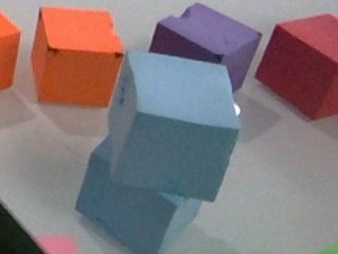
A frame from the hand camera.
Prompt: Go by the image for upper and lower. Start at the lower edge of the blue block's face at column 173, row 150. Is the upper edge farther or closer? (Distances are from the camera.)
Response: closer

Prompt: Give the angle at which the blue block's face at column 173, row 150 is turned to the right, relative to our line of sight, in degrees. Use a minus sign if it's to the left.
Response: 3

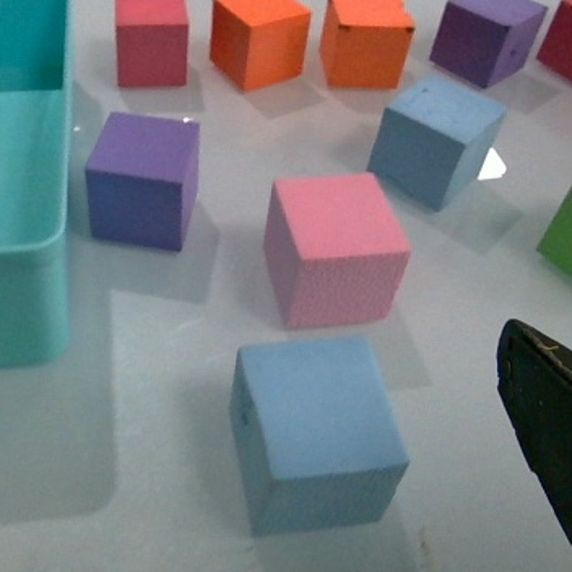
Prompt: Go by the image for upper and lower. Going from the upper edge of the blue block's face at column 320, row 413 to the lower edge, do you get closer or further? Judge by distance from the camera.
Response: closer

